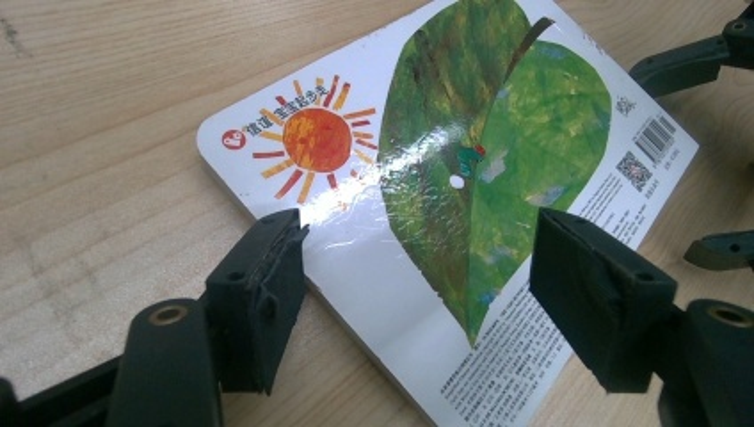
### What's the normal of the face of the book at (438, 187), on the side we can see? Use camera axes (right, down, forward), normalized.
[0.26, -0.32, -0.91]

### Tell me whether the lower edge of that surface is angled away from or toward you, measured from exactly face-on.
Toward

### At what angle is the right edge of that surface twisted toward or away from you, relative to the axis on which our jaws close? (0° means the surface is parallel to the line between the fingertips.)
15 degrees away

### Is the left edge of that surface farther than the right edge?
No

